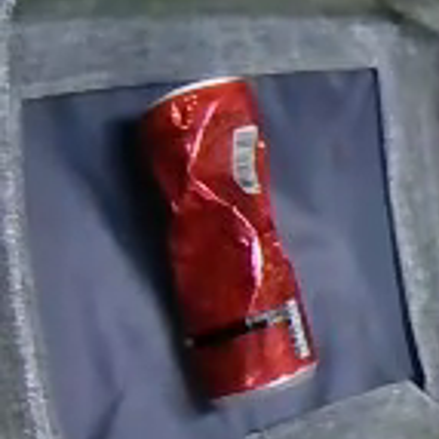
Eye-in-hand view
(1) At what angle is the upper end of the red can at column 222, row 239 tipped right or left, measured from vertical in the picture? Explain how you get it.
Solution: Ends: upper column 194, row 83; lower column 259, row 393
Result: 12° left
